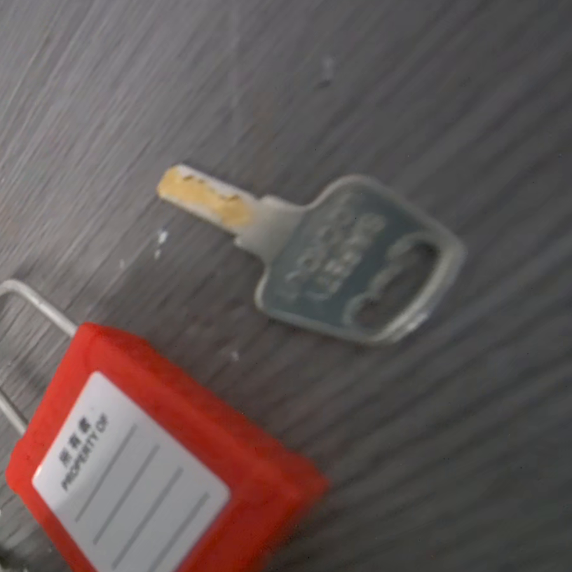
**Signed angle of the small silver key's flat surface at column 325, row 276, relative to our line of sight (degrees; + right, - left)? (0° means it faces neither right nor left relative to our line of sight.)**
-10

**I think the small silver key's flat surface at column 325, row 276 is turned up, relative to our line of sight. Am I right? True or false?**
True.

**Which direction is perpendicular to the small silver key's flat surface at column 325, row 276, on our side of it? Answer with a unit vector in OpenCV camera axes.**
x=-0.23, y=-0.21, z=-0.95

